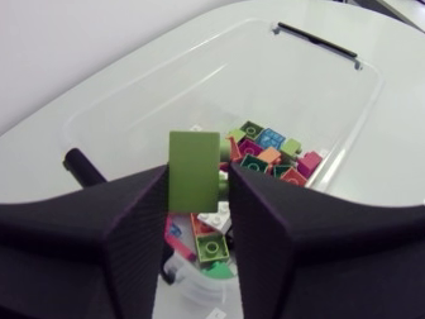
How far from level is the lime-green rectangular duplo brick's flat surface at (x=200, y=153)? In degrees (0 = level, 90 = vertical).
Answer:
32°
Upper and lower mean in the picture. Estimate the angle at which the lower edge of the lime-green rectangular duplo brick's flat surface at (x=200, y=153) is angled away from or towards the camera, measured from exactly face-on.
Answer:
towards by 7°
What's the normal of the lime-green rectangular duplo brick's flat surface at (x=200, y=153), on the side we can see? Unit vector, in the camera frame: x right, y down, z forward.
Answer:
(0.05, -0.10, -0.99)
